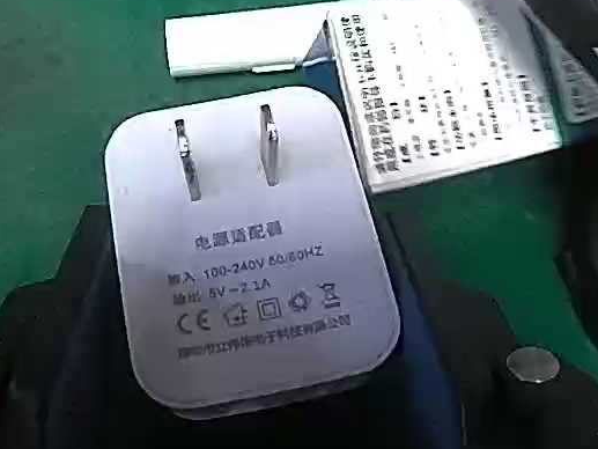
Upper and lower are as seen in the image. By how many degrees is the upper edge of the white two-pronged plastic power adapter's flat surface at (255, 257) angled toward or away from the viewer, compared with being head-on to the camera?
14° away from the viewer.
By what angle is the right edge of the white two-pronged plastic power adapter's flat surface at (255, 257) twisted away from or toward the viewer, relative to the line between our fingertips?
3° toward the viewer.
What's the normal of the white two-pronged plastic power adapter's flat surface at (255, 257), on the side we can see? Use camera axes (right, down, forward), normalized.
(0.02, -0.29, -0.96)
